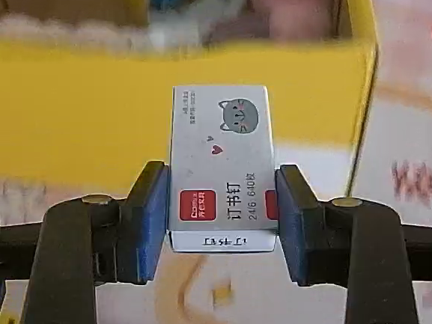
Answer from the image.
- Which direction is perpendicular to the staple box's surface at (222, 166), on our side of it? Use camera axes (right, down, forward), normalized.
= x=0.02, y=-0.60, z=-0.80
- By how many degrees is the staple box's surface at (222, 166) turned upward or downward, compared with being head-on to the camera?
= 37° up.
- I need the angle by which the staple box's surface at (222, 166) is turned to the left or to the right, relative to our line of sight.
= 2° right.
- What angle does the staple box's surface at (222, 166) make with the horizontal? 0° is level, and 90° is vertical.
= 4°.
